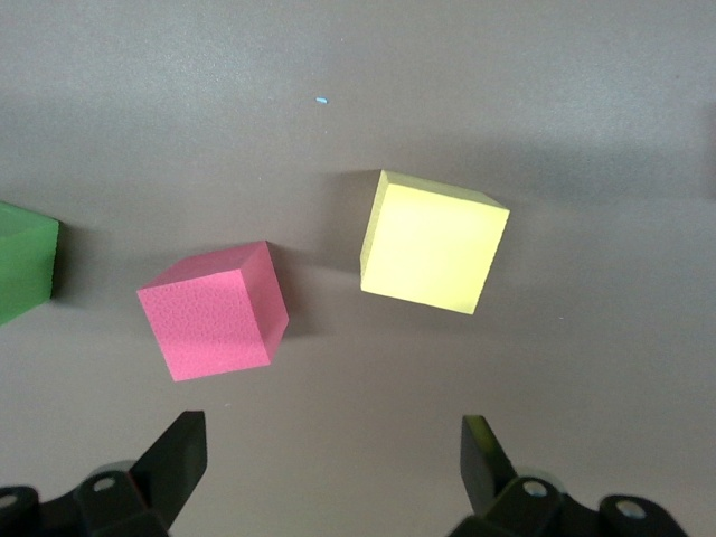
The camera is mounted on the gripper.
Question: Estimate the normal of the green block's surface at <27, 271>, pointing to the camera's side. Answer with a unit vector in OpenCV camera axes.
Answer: [0.95, 0.31, 0.07]

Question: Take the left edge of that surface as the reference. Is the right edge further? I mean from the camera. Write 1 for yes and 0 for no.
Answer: 1

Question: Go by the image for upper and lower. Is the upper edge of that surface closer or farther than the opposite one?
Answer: closer

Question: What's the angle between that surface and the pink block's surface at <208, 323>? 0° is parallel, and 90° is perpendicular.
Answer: 89 degrees

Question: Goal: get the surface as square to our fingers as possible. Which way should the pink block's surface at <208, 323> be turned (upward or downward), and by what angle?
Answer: turn it upward by 14 degrees

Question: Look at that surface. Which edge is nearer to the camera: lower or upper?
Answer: the upper edge

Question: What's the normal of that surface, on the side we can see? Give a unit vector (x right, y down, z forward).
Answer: [-0.02, 0.31, -0.95]

